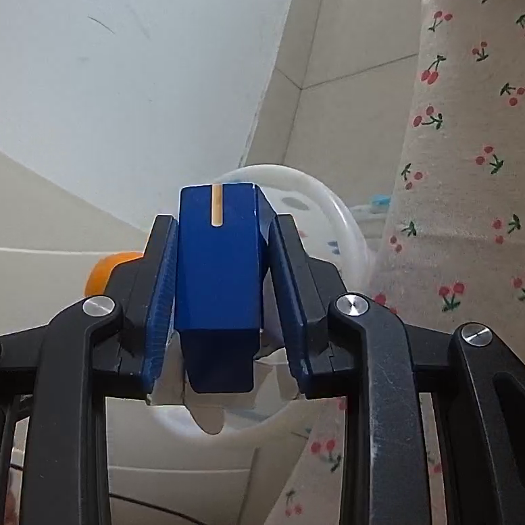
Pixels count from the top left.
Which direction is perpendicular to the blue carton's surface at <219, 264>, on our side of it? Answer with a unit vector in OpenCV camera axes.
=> [0.02, -0.45, -0.89]
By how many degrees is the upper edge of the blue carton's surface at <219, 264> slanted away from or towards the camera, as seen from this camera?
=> away by 27 degrees
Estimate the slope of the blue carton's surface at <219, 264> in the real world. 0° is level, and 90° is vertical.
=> 41 degrees
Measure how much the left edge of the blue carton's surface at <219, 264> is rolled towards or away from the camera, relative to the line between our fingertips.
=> away by 3 degrees
